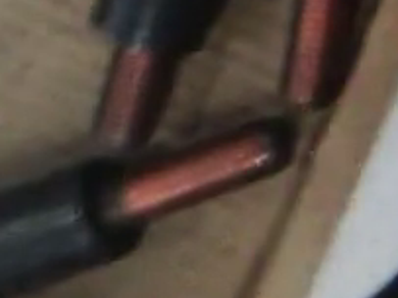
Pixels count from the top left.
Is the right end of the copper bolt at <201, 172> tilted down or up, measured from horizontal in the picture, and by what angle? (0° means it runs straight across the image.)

21° up

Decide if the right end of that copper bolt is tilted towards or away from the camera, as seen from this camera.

Towards the camera

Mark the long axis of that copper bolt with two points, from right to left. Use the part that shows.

<294, 136> and <100, 212>

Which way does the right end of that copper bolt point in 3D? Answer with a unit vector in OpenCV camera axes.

[0.86, -0.31, -0.41]

